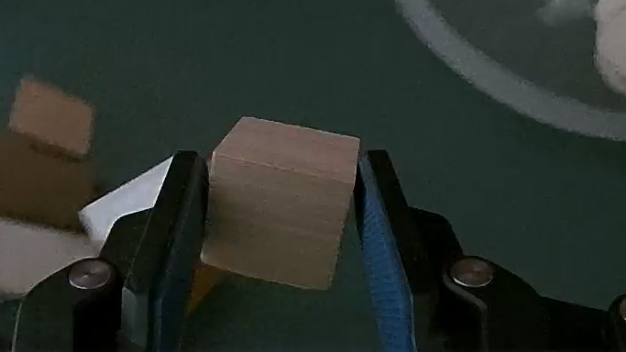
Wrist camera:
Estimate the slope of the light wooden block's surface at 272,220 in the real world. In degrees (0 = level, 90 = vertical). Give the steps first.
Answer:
Normal (right, down, forward): [-0.14, 0.45, -0.88]
Up: [-0.02, -0.49, -0.87]
Result: 57°
